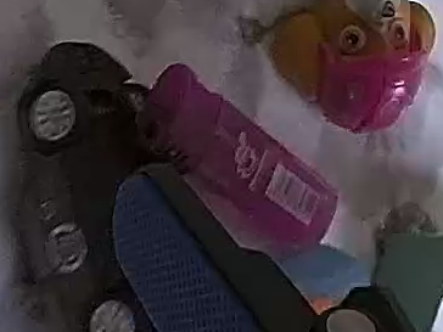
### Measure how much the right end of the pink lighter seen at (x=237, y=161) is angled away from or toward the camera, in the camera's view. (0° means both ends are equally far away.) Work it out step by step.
Ends: right (x=322, y=236); left (x=151, y=86)
Axis, left to right (right, down, forward): (0.52, 0.43, 0.74)
Result: away from the camera by 50 degrees

